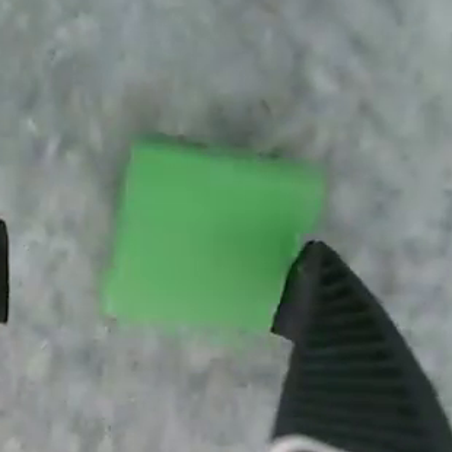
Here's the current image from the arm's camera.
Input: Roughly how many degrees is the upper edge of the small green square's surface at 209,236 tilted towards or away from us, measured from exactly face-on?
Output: Towards by 25 deg
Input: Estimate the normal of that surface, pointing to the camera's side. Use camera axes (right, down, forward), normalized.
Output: [0.14, 0.40, -0.90]
